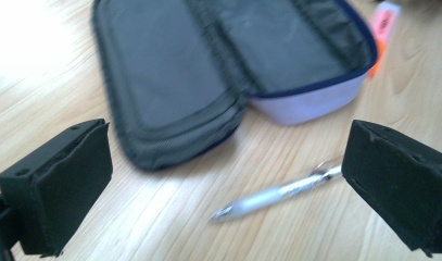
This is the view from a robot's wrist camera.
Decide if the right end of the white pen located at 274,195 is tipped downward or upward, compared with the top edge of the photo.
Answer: up
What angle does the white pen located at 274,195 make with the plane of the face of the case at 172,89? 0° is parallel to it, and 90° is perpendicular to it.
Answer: 17°
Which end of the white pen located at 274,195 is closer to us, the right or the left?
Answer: left
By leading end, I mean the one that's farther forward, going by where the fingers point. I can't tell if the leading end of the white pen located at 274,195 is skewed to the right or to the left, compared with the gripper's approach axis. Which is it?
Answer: right
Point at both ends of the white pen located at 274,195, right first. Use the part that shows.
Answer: 342,168 and 210,219
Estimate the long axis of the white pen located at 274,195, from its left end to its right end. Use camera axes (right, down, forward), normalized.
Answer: (0.92, -0.27, 0.27)
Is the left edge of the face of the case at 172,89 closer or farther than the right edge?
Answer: farther
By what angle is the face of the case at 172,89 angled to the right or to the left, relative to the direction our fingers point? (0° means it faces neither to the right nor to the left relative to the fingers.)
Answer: 14° left
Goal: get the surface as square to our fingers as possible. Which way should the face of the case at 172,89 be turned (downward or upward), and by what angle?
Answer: turn it 38° down
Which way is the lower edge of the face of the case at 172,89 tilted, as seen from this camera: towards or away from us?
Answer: towards
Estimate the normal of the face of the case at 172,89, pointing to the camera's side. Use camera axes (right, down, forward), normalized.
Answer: (-0.15, -0.35, -0.93)
